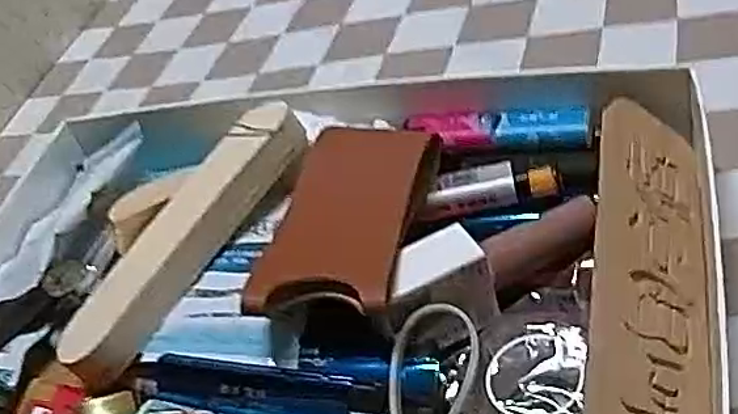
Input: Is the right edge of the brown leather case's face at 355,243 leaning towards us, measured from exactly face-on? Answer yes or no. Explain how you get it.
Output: Normal (right, down, forward): (-0.15, -0.79, -0.59)
Result: yes
